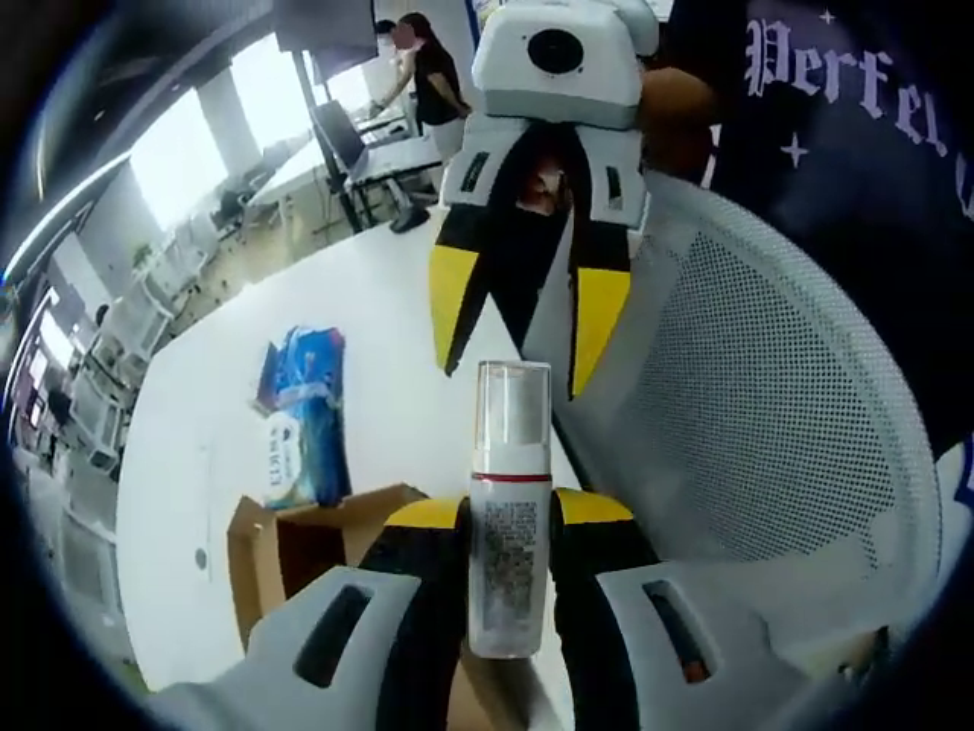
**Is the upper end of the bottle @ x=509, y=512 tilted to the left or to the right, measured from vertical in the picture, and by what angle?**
2° to the right

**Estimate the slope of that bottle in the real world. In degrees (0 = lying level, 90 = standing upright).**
18°

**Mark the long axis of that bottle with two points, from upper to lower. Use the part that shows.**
x=512, y=362 and x=504, y=658

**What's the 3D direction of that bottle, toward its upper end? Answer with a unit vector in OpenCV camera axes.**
(0.04, -0.96, 0.29)

